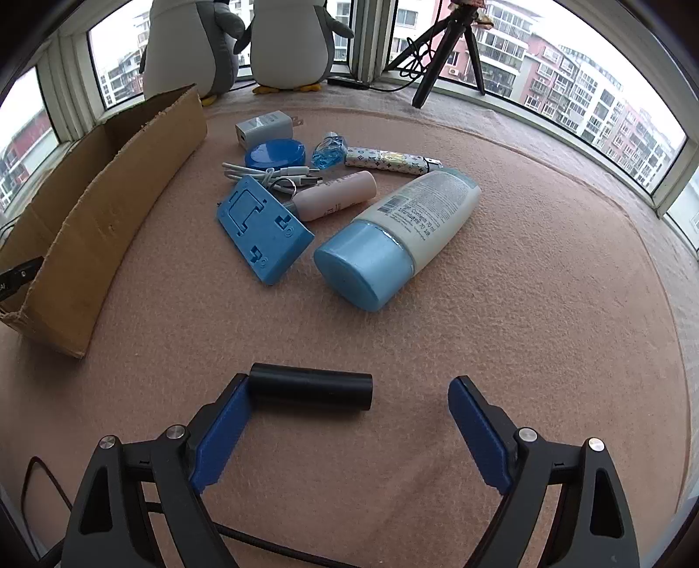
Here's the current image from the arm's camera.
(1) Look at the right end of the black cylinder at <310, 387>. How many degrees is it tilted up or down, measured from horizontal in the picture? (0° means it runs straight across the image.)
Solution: 8 deg down
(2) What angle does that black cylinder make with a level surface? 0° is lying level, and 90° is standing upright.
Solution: 1 deg
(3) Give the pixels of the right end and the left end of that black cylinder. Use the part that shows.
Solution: <372, 393> and <248, 377>
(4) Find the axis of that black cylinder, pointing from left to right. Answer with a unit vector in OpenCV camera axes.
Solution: (0.99, 0.11, -0.01)
